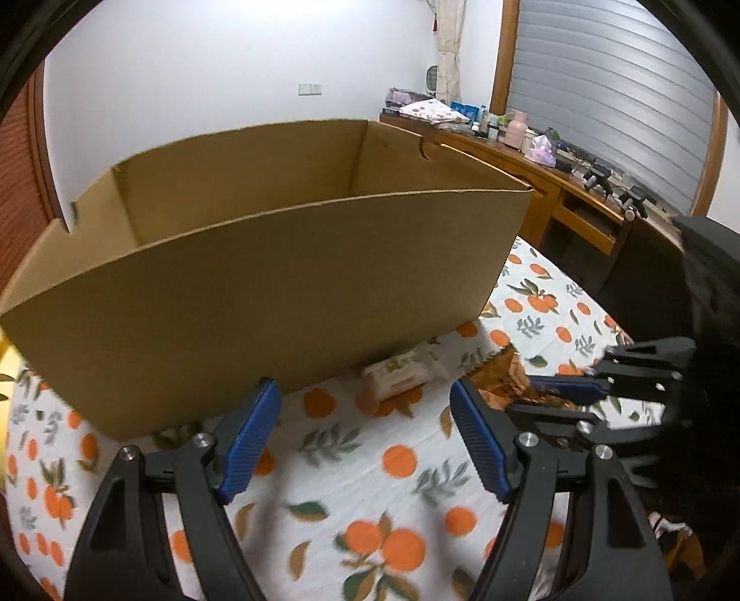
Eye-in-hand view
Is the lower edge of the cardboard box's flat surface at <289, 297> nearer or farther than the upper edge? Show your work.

Normal (right, down, forward): [0.47, 0.67, -0.58]
Result: Farther

